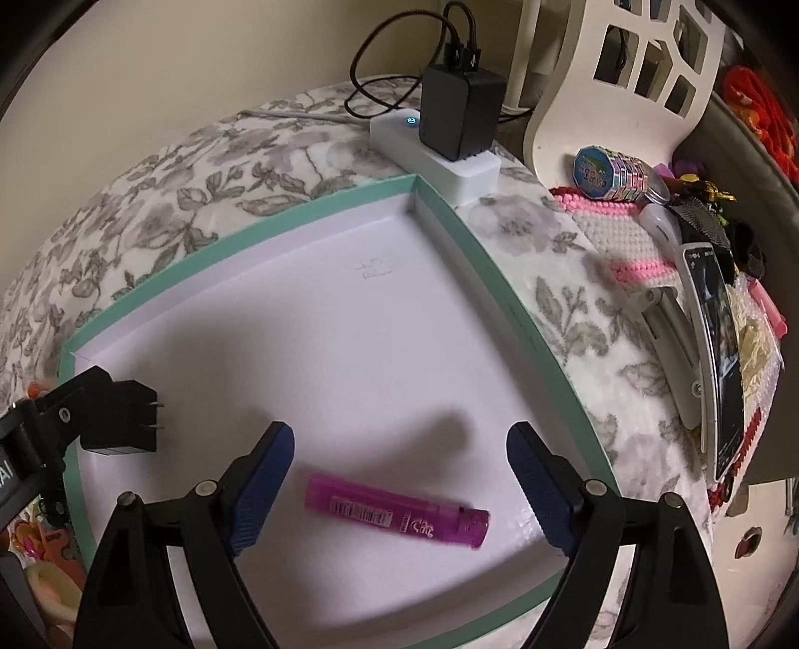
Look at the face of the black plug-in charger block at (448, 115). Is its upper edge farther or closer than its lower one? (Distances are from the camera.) Closer
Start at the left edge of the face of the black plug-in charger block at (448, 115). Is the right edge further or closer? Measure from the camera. Closer
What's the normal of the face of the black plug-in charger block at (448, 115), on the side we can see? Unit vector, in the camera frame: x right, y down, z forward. x=-0.76, y=0.57, z=-0.29
